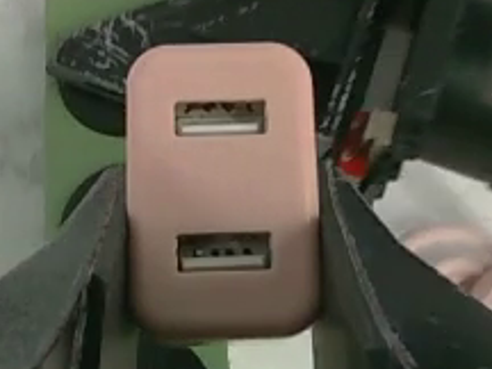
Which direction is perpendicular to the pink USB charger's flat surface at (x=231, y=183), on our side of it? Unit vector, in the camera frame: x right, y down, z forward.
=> (0.02, -0.14, -0.99)
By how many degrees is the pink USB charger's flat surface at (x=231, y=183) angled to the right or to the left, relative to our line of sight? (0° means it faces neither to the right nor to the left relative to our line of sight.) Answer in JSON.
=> {"direction": "none", "degrees": 0}
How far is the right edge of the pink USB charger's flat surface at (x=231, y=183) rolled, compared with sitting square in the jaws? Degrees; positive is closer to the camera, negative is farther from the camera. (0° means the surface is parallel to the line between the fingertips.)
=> -1
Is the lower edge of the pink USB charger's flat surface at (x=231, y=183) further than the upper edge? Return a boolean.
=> False
